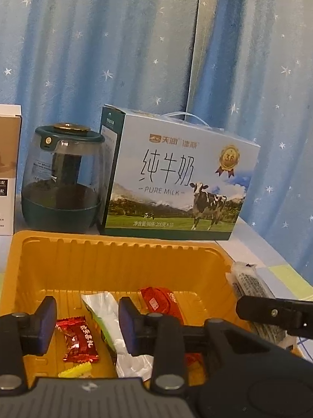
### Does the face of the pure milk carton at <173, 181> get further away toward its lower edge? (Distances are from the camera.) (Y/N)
Y

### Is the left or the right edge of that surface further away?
Right.

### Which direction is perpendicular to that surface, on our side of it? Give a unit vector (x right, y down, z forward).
x=0.40, y=0.42, z=-0.82

